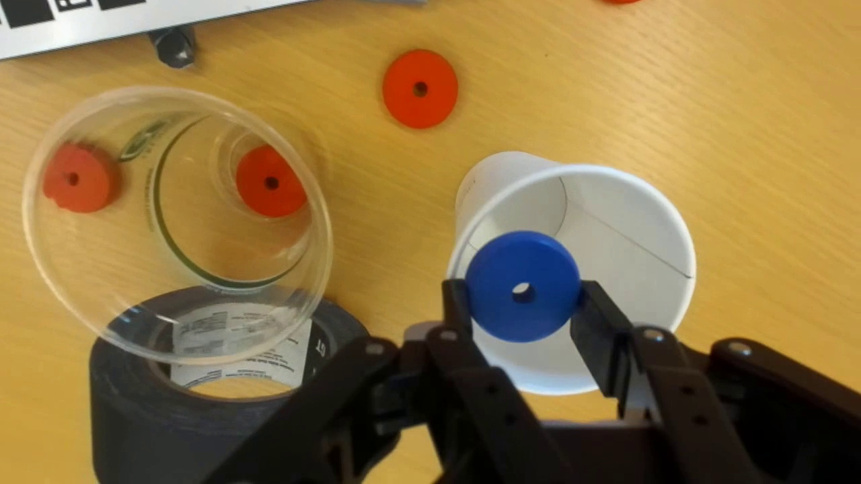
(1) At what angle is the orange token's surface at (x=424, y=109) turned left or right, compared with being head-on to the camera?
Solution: Right by 2°.
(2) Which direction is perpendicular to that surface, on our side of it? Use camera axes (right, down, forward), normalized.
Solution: (0.05, 0.34, -0.94)
